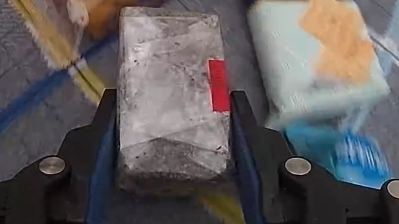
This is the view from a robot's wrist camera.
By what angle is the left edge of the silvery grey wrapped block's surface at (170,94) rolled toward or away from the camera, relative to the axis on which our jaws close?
0°.

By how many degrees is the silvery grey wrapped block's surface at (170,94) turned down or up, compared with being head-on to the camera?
25° up.

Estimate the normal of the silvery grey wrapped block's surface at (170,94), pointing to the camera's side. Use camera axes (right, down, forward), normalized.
[0.06, -0.37, -0.93]

